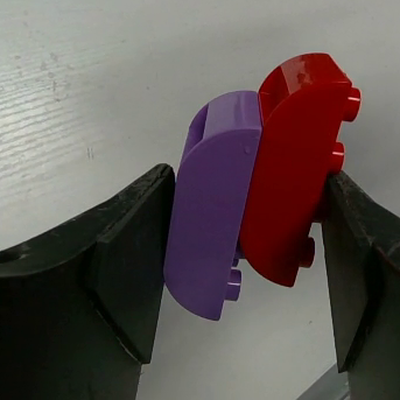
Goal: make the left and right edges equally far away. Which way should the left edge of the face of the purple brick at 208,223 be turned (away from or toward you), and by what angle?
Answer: Turn it toward me by 4 deg
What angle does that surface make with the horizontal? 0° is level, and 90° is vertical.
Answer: 45 deg
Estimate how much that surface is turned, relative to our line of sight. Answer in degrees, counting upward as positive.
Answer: -30
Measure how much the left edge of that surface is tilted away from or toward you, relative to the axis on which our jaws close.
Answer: Toward me by 3 deg
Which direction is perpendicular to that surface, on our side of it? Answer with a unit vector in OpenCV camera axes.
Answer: x=-0.09, y=0.46, z=-0.88
